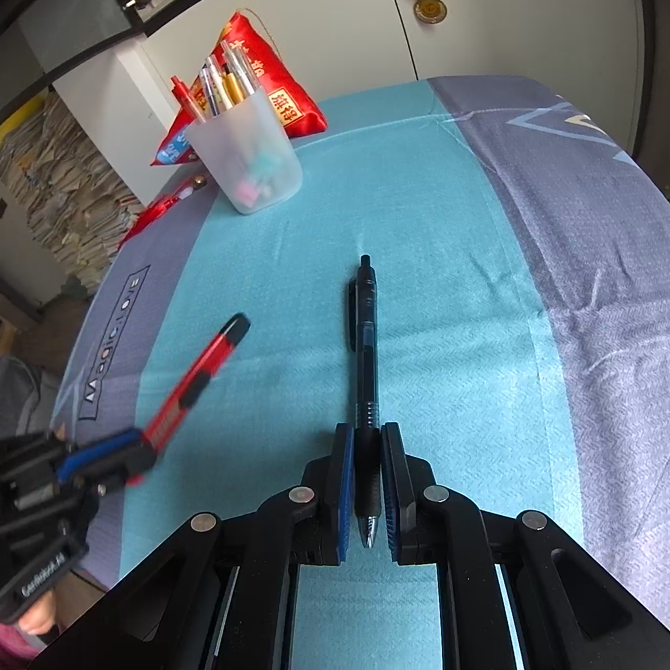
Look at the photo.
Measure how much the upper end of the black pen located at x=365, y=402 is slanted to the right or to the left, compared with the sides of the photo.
2 degrees left
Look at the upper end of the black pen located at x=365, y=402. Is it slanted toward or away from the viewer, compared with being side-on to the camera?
Away
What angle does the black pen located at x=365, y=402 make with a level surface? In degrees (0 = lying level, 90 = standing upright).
1 degree
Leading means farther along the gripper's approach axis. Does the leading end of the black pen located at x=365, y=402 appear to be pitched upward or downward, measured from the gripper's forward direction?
Up
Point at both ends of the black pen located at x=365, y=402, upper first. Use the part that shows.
x=361, y=255 and x=370, y=547
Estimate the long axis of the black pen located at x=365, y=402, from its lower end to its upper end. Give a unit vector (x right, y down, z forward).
[0.02, -0.84, 0.54]
